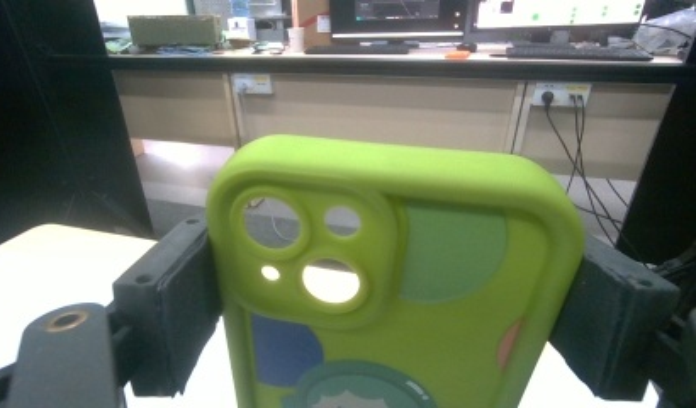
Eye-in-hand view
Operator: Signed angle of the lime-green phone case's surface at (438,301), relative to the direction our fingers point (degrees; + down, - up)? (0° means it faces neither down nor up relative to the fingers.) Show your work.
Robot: Normal (right, down, forward): (-0.11, 0.37, -0.92)
Fingers: (-0.03, -0.31, 0.95)
Result: 4
